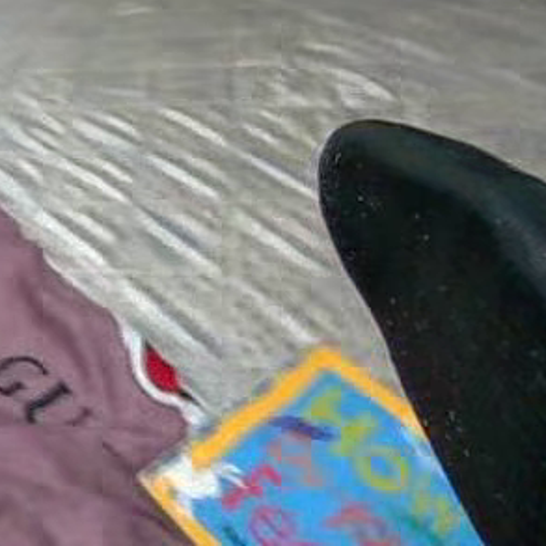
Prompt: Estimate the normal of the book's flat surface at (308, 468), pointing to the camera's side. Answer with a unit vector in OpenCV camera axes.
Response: (0.15, -0.74, -0.65)

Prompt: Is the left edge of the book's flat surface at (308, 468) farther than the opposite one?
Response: No

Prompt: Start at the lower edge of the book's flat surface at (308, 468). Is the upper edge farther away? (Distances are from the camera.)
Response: Yes

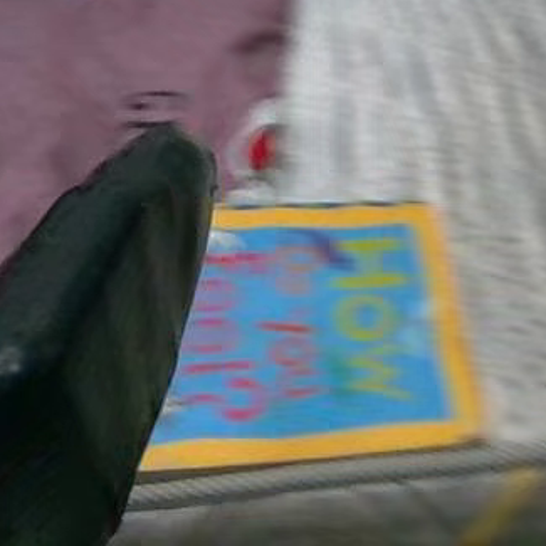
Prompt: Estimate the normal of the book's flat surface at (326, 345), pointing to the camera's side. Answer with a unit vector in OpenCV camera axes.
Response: (-0.02, -0.61, -0.79)

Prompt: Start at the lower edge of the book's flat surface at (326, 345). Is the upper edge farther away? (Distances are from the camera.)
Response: Yes

